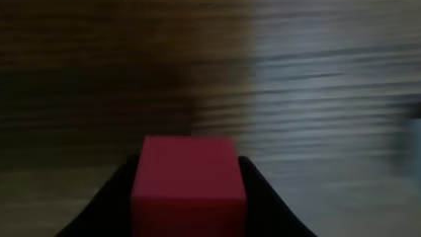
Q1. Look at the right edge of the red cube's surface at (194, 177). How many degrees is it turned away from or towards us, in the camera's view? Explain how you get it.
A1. Normal (right, down, forward): x=0.06, y=-0.86, z=-0.51
Result: Away by 4 deg

